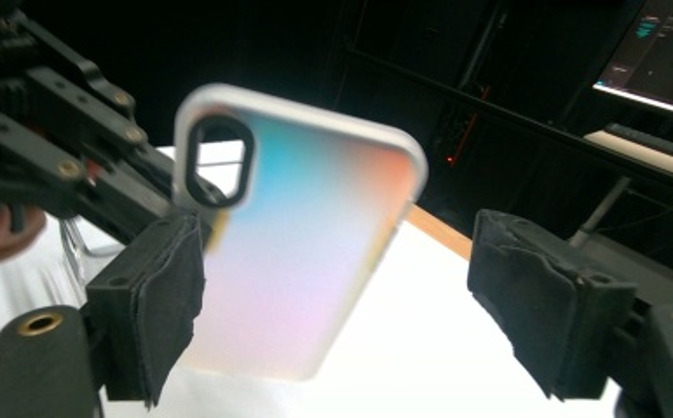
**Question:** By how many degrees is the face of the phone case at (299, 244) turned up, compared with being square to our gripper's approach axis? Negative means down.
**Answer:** -15

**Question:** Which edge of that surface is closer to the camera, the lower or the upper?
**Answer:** The upper edge

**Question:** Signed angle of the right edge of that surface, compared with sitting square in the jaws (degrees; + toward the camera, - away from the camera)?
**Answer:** 0

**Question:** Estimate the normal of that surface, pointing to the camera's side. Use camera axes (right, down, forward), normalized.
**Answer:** (0.09, 0.54, -0.84)

